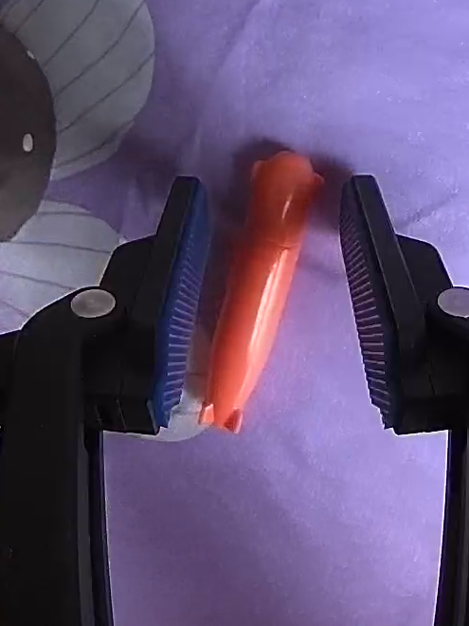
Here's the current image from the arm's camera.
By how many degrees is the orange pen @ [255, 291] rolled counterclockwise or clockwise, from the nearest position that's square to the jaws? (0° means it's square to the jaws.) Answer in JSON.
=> {"direction": "CW", "degrees": 15}
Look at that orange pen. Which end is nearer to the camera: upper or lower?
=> the upper end
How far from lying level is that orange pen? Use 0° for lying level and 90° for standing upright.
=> 3 degrees
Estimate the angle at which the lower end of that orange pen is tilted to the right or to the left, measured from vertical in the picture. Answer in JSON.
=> {"direction": "left", "degrees": 14}
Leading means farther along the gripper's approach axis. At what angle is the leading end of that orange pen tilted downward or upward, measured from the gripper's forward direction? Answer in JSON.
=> {"direction": "up", "degrees": 67}
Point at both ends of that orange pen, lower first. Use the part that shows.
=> [219, 429] and [290, 150]
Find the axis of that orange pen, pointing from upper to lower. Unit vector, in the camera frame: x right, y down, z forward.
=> (-0.23, 0.92, 0.32)
